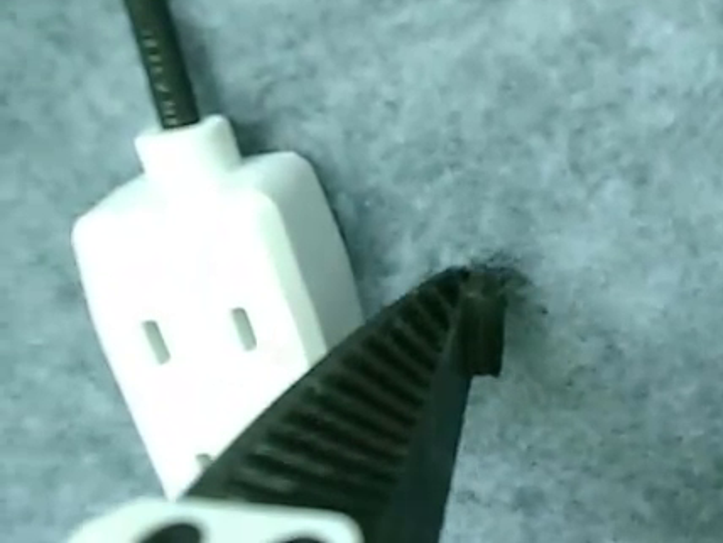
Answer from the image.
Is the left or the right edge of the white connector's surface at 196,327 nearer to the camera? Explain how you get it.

Normal (right, down, forward): [-0.23, 0.52, -0.83]
Result: the right edge

